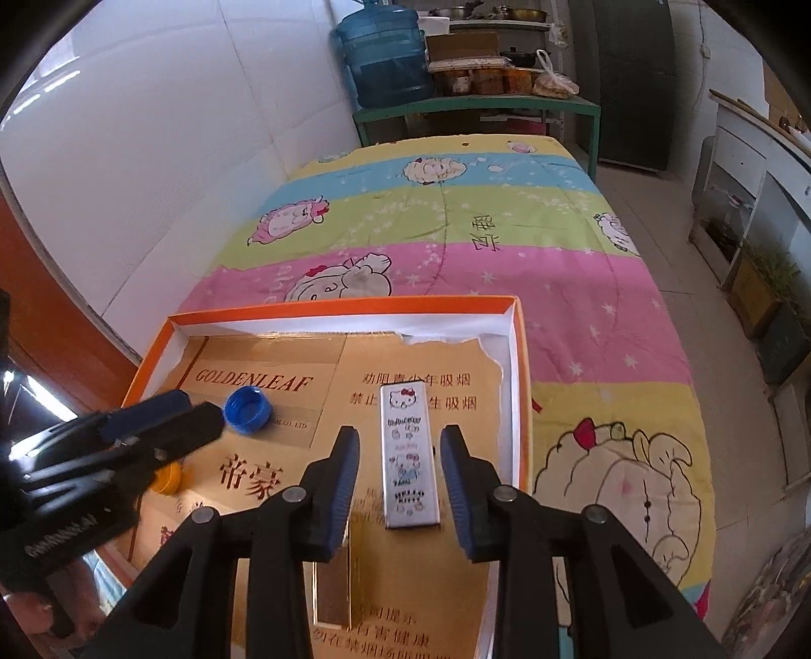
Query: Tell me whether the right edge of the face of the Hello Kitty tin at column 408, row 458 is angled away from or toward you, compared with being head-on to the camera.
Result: Toward.
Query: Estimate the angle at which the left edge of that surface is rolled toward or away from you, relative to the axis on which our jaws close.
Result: 10 deg away.
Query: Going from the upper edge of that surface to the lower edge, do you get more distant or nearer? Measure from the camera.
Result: Nearer.
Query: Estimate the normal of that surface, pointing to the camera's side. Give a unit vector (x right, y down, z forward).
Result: (-0.17, -0.67, -0.72)
